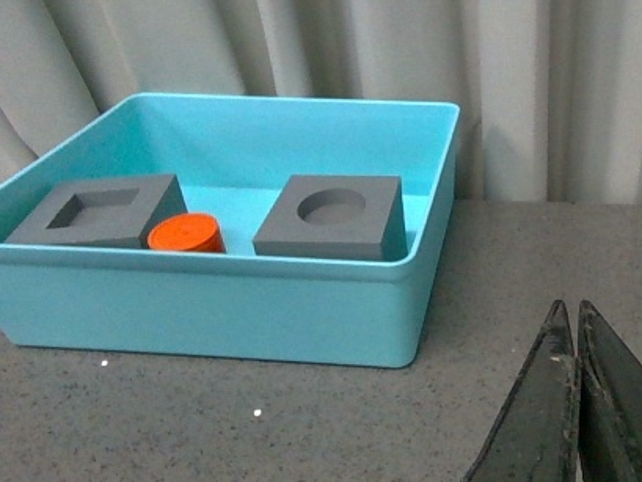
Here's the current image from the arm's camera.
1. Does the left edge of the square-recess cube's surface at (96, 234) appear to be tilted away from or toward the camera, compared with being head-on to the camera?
away
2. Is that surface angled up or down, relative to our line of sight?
up
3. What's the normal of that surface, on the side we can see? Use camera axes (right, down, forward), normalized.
[-0.15, -0.82, -0.56]
